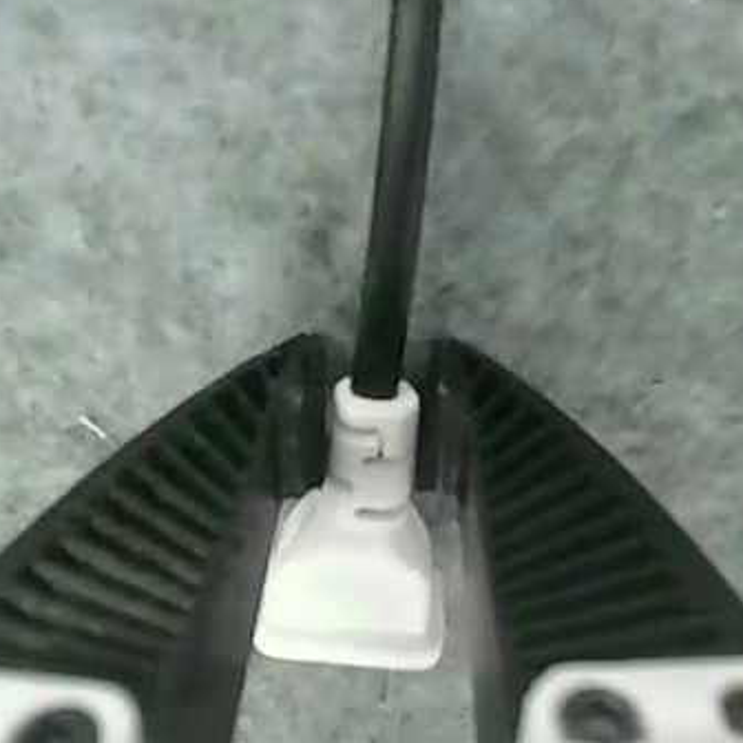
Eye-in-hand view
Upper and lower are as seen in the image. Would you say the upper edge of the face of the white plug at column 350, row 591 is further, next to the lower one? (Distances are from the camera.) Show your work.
Normal (right, down, forward): (-0.13, 0.29, -0.95)
Result: no
